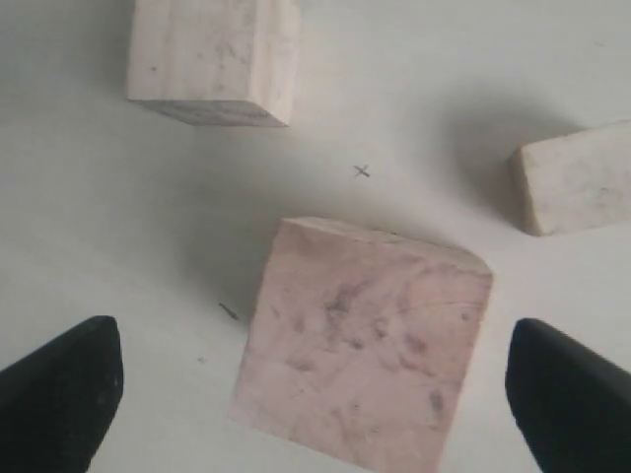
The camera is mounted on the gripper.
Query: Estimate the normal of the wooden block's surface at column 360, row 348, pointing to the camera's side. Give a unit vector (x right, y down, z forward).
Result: (-0.25, 0.05, -0.97)
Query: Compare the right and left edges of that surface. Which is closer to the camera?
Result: The right edge
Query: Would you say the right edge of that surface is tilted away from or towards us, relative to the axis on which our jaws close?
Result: Towards us
